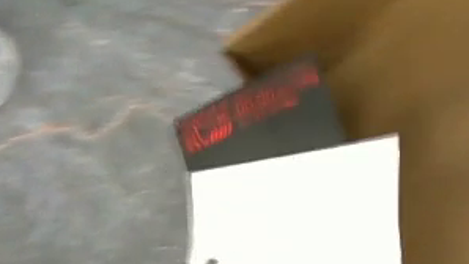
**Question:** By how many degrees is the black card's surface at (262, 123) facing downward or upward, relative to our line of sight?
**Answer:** upward by 17°

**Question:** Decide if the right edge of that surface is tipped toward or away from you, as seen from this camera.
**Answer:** toward me

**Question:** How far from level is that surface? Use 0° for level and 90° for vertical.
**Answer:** 1°

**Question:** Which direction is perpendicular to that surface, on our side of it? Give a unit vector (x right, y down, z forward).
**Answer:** x=-0.48, y=-0.25, z=-0.84

